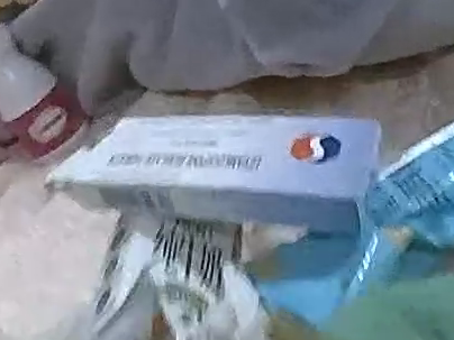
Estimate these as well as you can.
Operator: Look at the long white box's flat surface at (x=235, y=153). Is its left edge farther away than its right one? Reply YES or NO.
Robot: YES
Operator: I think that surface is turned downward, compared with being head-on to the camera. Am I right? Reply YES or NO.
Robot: NO
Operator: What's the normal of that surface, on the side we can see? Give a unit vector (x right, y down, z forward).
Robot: (-0.19, -0.75, -0.64)
